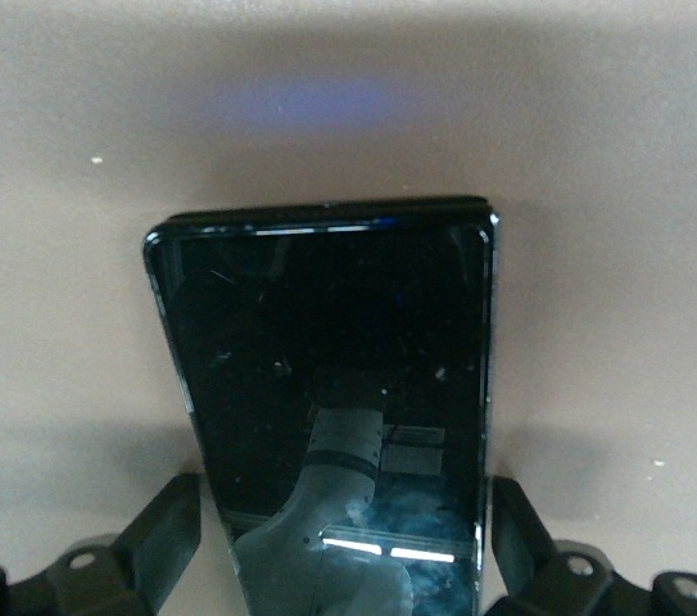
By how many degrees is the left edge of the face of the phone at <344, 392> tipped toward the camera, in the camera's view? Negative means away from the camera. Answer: -8
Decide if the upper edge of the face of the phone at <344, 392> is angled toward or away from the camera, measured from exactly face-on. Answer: toward
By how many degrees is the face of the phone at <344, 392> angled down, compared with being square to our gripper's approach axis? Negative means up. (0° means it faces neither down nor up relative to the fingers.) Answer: 19
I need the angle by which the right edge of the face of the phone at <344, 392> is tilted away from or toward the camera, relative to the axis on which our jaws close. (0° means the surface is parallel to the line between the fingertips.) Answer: 3° toward
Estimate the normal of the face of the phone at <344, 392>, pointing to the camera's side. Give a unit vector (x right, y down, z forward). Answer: x=-0.11, y=0.42, z=-0.90
